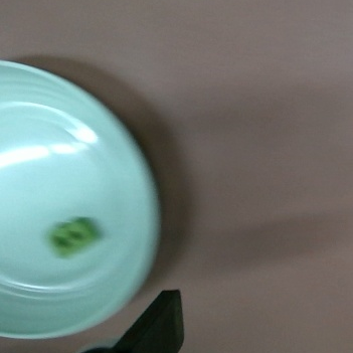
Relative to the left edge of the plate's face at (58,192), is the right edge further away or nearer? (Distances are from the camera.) Nearer
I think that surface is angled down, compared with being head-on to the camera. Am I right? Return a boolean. True
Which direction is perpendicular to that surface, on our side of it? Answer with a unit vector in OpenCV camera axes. x=-0.37, y=0.24, z=-0.90
